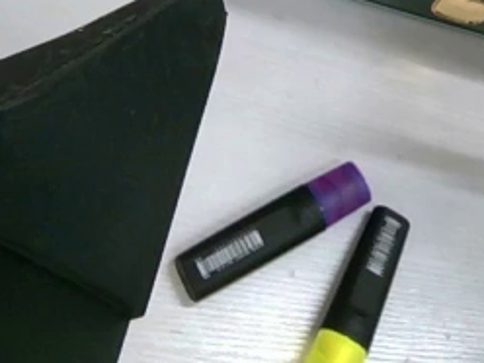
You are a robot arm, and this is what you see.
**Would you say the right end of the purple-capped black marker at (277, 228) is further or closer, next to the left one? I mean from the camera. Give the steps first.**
Ends: right (364, 180); left (181, 280)
Axis, left to right (right, down, forward): (0.86, -0.38, 0.35)
Result: further

